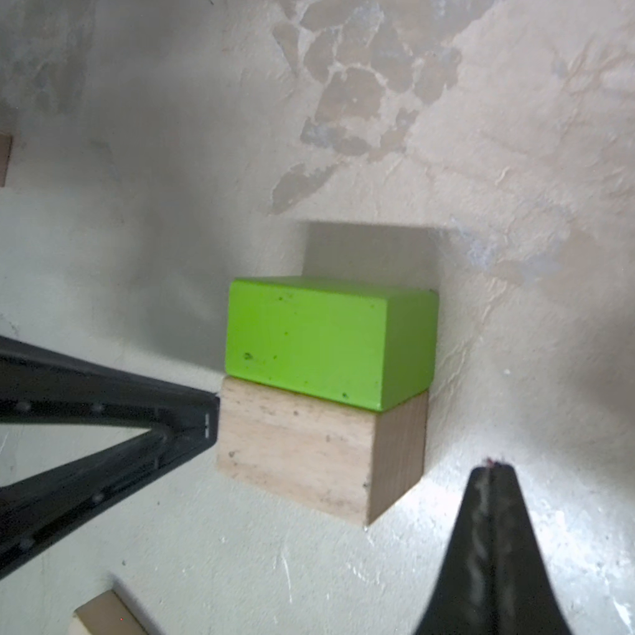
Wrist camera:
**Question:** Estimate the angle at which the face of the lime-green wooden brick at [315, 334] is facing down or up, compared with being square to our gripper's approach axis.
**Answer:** Up by 29 deg

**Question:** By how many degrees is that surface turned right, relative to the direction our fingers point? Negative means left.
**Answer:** -24

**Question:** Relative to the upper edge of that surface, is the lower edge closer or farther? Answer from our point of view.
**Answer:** Farther

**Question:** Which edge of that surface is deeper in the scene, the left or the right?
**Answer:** The left edge

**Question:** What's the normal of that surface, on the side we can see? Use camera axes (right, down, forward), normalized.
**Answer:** x=-0.69, y=0.08, z=-0.72

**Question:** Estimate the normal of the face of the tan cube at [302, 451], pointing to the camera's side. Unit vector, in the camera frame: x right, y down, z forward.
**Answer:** x=-0.69, y=0.08, z=-0.72

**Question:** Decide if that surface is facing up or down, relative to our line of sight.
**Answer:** Down

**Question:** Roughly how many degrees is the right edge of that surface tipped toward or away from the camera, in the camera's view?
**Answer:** Toward the camera by 46 deg

